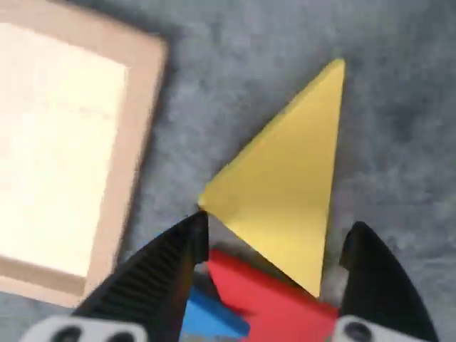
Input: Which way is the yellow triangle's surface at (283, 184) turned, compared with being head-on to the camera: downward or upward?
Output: Downward
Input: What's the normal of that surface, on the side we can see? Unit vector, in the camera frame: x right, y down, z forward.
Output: [-0.08, 0.43, -0.90]
